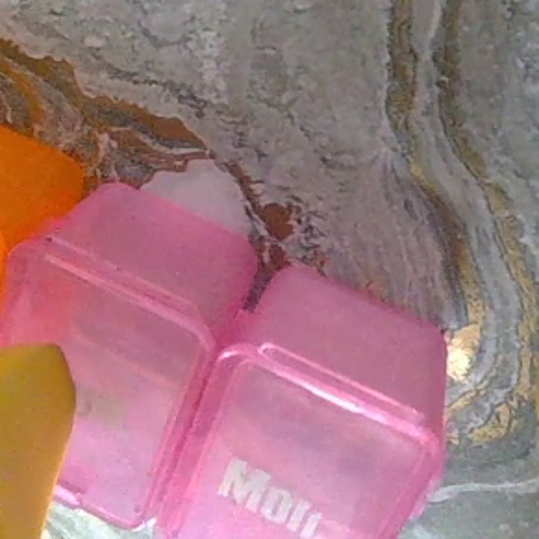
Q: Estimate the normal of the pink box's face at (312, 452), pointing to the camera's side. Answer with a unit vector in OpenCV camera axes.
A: [-0.20, 0.37, -0.91]
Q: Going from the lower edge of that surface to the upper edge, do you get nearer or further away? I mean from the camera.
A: Nearer.
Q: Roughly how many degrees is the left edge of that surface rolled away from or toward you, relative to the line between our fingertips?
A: Away by 9°.
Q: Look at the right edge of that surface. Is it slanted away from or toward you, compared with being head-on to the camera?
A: Toward.
